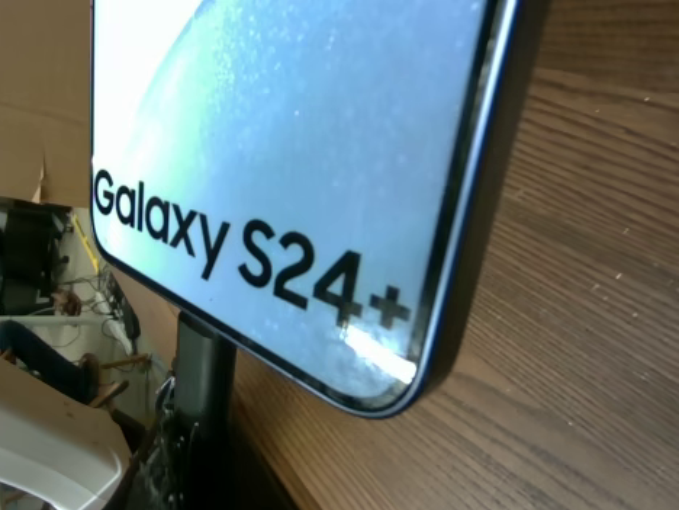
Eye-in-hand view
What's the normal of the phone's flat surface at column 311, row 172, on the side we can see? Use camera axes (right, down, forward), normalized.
[-0.58, 0.10, -0.81]
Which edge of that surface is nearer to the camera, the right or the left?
Right.
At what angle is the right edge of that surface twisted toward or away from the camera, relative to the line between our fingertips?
Toward by 50 deg.
